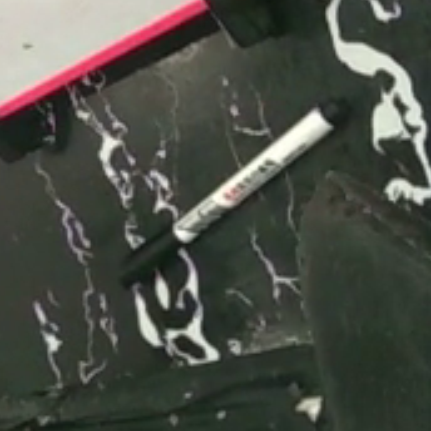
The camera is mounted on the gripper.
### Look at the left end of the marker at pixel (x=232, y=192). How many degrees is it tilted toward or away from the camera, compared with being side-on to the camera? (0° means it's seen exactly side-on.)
away by 33 degrees

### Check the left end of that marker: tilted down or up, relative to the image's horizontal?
down

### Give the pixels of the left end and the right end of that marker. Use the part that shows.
(x=120, y=280) and (x=345, y=102)

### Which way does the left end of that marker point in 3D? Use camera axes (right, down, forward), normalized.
[-0.65, 0.52, 0.55]

